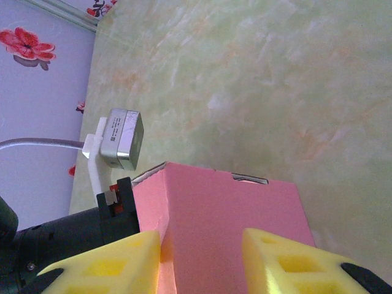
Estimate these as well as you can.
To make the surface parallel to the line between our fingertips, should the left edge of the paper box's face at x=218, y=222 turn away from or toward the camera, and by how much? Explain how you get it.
Normal (right, down, forward): (0.65, -0.44, -0.62)
Line between the fingertips: (1.00, -0.03, -0.02)
Result: turn it 42 deg away from the camera
